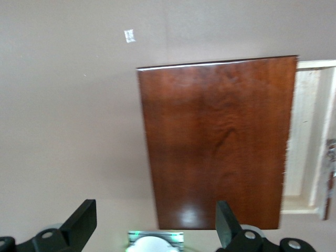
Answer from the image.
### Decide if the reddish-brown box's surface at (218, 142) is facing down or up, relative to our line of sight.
down

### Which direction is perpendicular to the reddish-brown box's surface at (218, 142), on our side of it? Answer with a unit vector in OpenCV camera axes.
x=-0.10, y=0.32, z=-0.94

